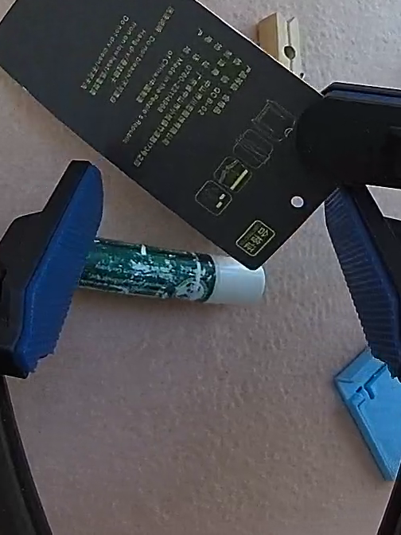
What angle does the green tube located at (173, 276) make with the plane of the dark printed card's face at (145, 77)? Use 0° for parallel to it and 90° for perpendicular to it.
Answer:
39°
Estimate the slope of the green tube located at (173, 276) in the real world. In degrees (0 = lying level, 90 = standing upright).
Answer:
4°
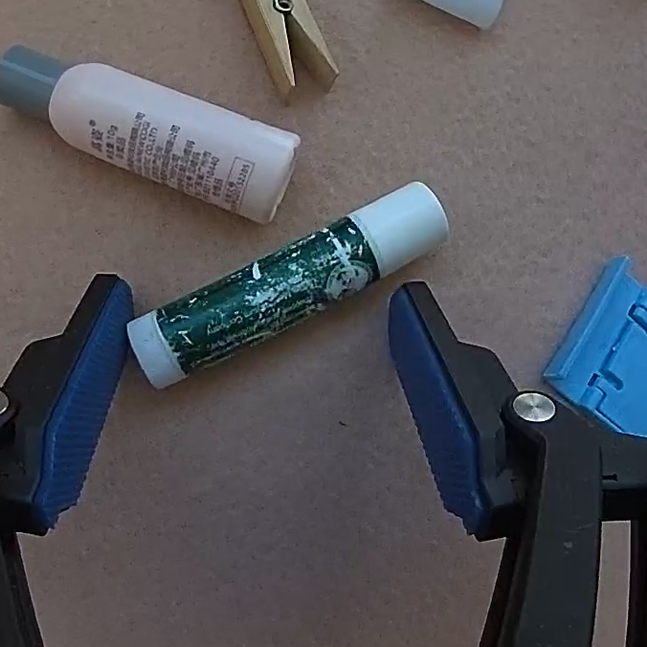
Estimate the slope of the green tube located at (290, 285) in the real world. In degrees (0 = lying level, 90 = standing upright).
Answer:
3°
